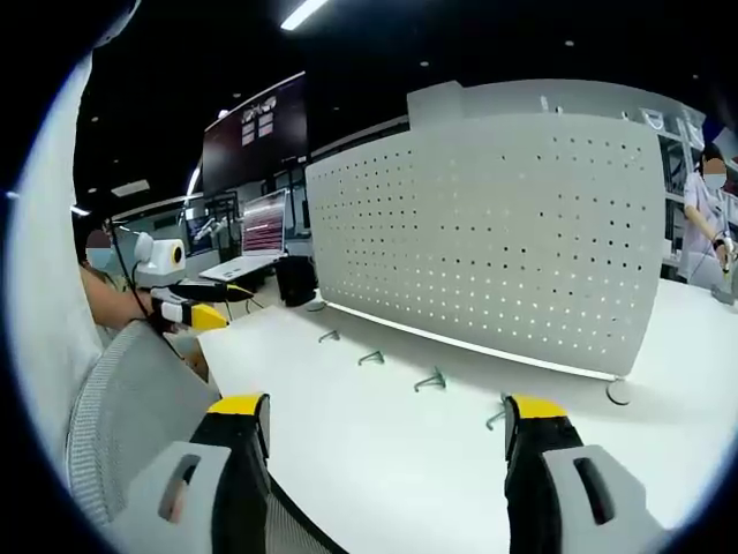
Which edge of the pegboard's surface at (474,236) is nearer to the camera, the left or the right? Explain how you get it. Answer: Normal (right, down, forward): [-0.69, 0.27, -0.68]
Result: The right edge
